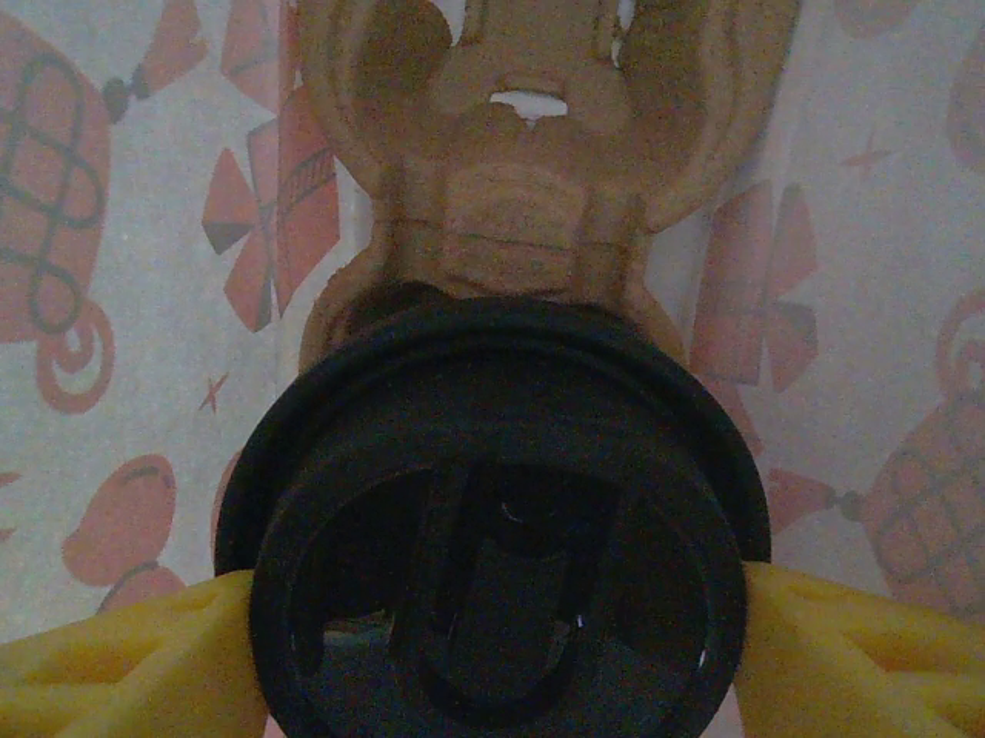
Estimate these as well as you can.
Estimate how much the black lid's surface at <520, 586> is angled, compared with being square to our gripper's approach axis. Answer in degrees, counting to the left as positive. -1
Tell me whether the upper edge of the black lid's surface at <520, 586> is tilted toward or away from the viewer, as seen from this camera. toward the viewer
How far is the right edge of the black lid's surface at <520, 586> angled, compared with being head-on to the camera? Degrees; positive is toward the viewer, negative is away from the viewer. -3
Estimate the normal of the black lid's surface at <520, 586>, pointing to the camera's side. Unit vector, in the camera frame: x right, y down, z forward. [0.01, 0.28, -0.96]
